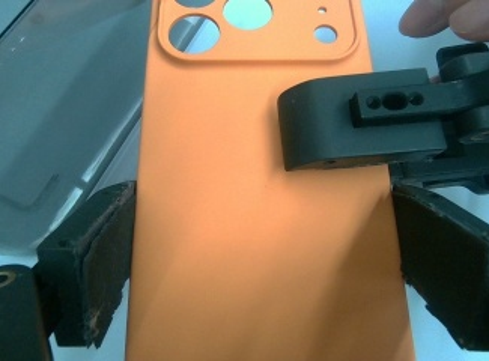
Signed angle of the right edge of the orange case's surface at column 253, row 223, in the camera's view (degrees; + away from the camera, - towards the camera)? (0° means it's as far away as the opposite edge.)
2
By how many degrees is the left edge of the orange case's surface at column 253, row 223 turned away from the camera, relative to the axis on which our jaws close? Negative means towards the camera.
1
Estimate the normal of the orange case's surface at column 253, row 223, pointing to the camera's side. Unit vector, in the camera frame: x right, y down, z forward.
(0.02, -0.20, -0.98)
